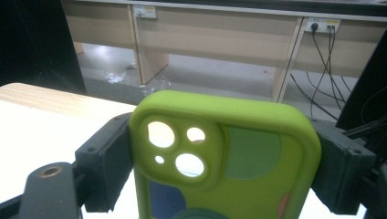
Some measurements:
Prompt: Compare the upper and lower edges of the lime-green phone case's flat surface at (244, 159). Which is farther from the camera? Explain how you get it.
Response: Normal (right, down, forward): x=-0.17, y=0.31, z=-0.94
Result: Lower

